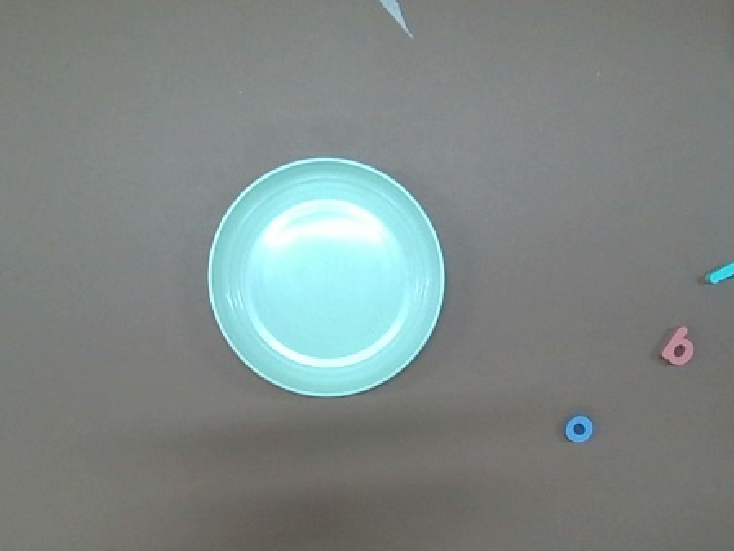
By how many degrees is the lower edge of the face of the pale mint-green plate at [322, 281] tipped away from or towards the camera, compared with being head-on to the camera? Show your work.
Normal (right, down, forward): (0.05, -0.01, -1.00)
Result: 0 degrees
